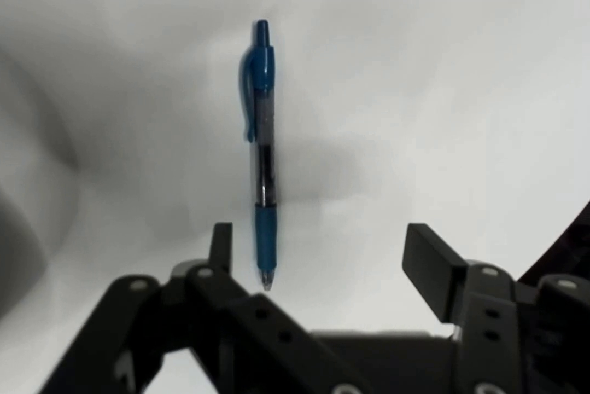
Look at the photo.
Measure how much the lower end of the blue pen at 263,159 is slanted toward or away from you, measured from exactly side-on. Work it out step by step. Ends: lower 269,290; upper 257,20
Axis, upper to lower (right, down, forward): [0.01, 0.93, 0.38]
Result: Away by 19°.
